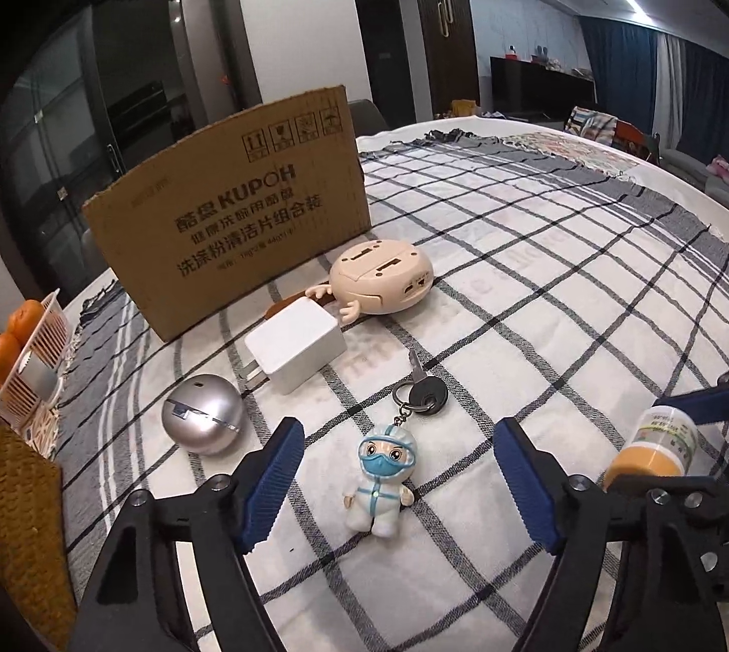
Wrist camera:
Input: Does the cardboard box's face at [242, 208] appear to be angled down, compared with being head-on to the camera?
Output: yes
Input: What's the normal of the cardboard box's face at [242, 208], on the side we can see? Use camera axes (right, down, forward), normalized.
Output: [0.51, 0.56, -0.66]
